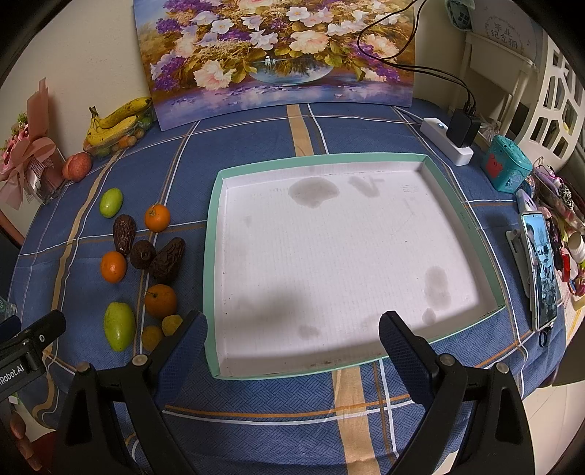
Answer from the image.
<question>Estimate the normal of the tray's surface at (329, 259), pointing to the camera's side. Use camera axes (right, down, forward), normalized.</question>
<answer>(-0.05, -0.54, -0.84)</answer>
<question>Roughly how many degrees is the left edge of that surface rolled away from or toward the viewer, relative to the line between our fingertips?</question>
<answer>3° away from the viewer</answer>
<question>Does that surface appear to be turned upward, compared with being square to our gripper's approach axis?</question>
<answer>yes</answer>
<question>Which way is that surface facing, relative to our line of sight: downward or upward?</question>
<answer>upward</answer>
